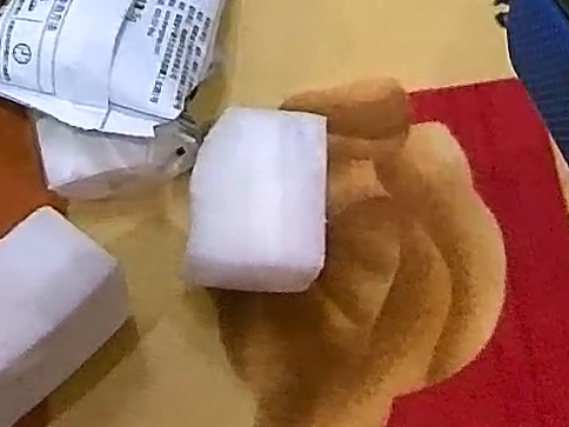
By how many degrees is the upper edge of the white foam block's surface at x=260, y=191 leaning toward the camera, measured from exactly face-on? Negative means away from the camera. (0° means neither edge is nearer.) -24
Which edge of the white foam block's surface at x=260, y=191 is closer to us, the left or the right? The left edge.
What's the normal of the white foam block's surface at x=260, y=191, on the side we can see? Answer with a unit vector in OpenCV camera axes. x=0.17, y=-0.38, z=-0.91
